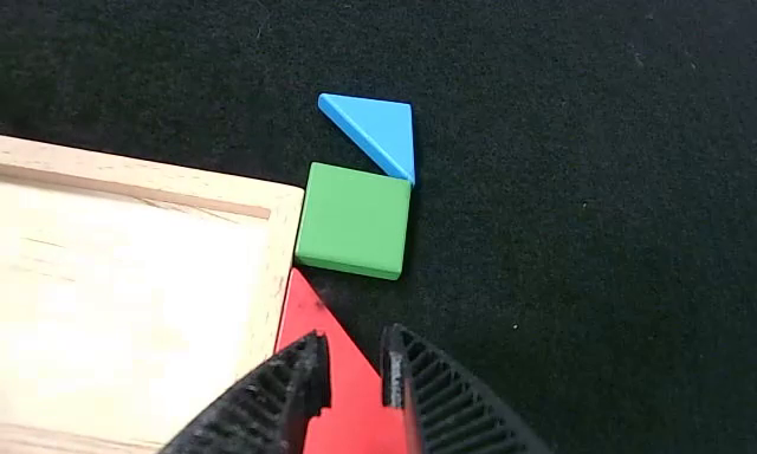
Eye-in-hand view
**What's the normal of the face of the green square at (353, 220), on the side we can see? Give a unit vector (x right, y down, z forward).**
[0.14, -0.43, -0.89]

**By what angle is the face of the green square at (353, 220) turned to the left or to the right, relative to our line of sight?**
right by 6 deg

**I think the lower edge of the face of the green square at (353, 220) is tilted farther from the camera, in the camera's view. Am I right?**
no

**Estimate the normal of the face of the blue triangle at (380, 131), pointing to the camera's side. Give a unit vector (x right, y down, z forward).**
[0.18, -0.41, -0.90]

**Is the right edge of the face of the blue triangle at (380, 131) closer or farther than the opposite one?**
farther

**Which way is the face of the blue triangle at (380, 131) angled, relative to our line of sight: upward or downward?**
up

